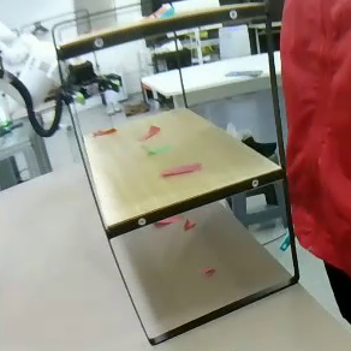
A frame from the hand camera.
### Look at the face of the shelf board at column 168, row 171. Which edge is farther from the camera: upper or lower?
upper

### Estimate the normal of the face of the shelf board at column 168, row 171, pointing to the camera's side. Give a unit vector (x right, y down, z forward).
(-0.22, -0.90, -0.37)

